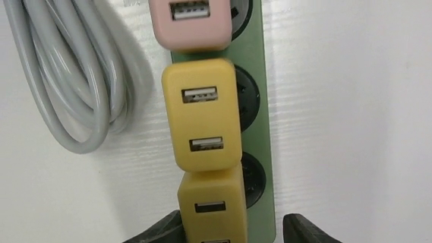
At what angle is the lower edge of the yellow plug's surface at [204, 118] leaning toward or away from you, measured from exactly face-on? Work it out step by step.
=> Normal (right, down, forward): (-0.04, 0.18, -0.98)
Result: 10° away from me
